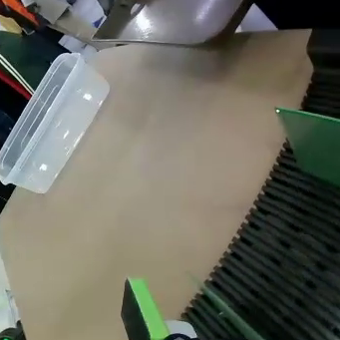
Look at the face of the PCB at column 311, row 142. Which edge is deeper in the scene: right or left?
the left edge
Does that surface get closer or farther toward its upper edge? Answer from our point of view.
closer
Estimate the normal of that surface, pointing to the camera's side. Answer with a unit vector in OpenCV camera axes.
[-0.65, 0.74, -0.20]
